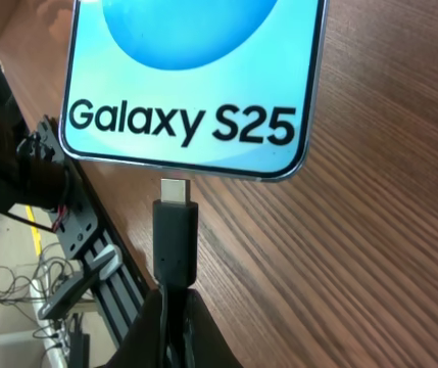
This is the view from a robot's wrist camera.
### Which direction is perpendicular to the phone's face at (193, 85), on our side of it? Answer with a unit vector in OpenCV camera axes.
x=-0.21, y=-0.04, z=-0.98

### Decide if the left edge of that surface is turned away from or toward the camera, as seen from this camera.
away from the camera

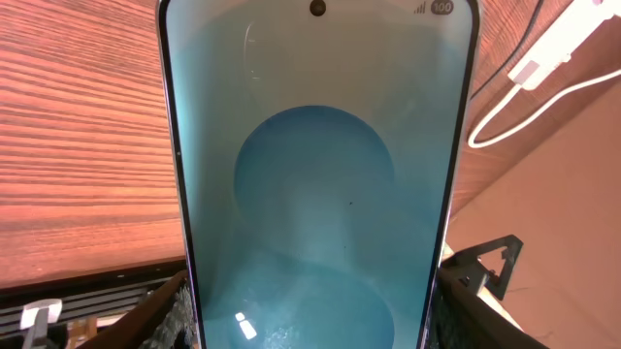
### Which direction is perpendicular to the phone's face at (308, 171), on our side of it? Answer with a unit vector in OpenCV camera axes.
x=0.03, y=0.34, z=-0.94

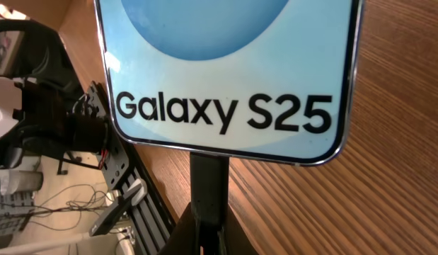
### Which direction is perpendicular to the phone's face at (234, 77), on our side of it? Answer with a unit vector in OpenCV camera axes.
x=-0.32, y=0.24, z=-0.92

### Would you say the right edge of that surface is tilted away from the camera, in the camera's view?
no

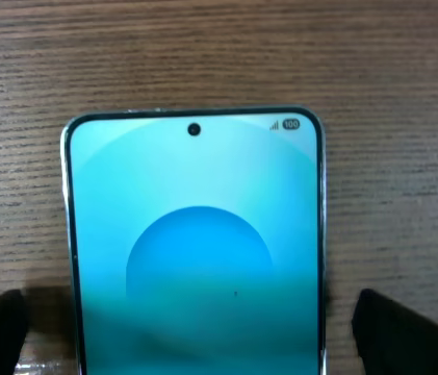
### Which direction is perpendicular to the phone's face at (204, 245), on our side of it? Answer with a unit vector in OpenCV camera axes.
x=0.11, y=0.04, z=-0.99

